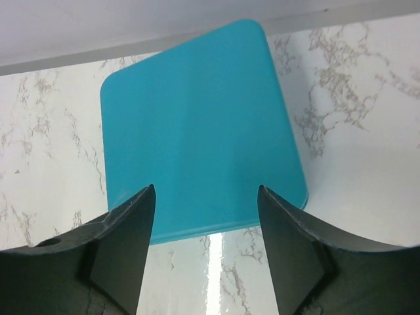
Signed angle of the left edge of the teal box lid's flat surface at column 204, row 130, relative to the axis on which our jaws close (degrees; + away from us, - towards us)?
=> 18
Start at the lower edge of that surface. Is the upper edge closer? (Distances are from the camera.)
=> no
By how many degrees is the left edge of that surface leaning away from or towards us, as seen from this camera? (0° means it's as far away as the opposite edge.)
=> away by 20 degrees
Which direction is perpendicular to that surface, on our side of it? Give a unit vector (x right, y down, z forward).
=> [-0.31, -0.15, -0.94]
